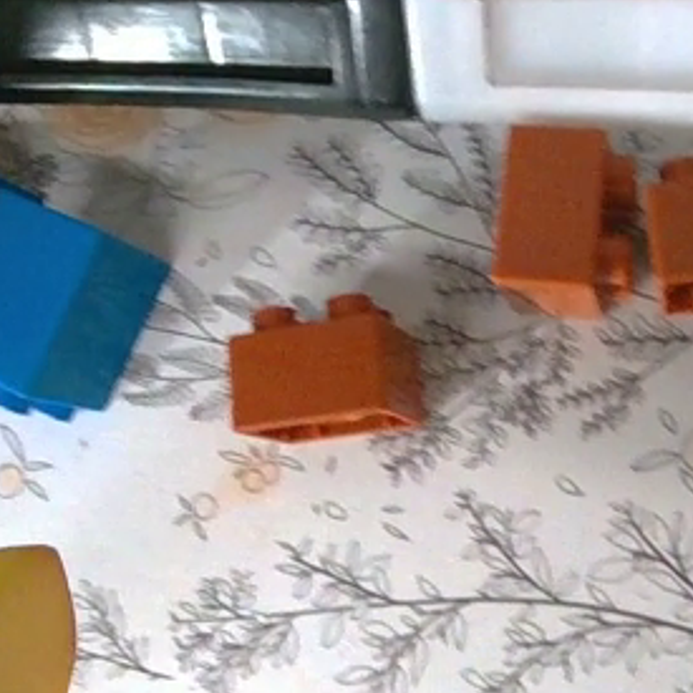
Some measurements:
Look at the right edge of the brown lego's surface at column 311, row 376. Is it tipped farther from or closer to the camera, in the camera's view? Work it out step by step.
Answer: Normal (right, down, forward): (-0.31, -0.20, -0.93)
Result: Closer
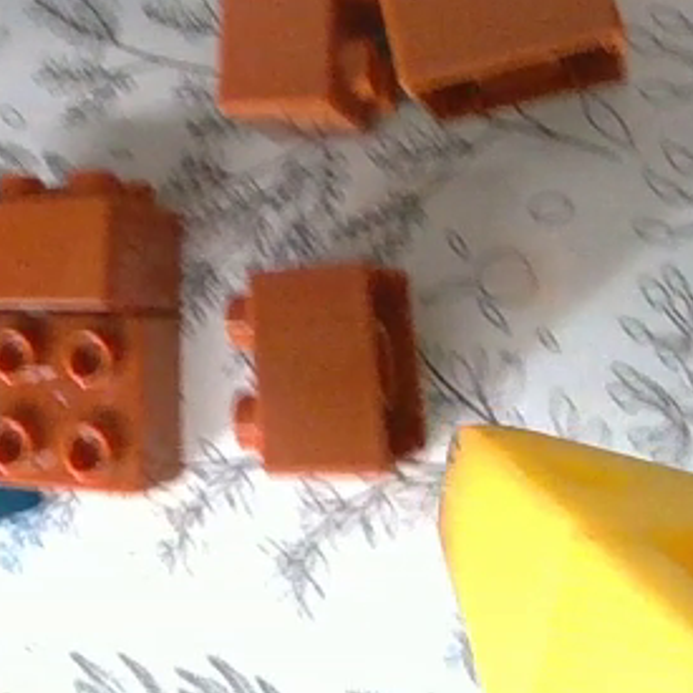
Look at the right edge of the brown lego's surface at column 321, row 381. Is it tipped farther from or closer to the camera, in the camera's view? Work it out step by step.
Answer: Normal (right, down, forward): (-0.27, 0.02, -0.96)
Result: Closer
